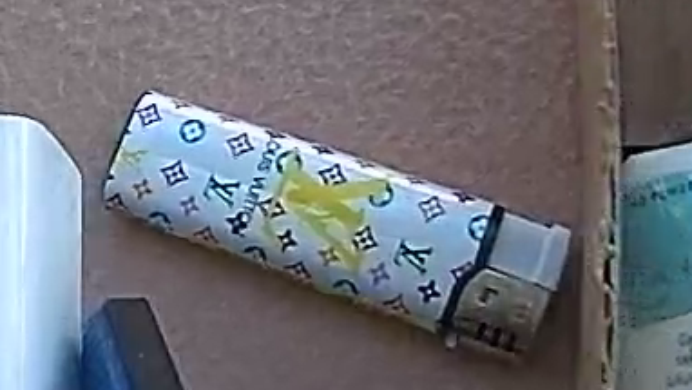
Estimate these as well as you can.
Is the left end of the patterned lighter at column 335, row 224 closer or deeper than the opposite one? Deeper
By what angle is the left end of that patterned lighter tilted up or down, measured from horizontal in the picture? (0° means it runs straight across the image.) 21 degrees up
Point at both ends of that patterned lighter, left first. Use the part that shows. column 115, row 141 and column 552, row 305
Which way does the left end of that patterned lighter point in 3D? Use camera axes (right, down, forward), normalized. x=-0.93, y=-0.34, z=0.16
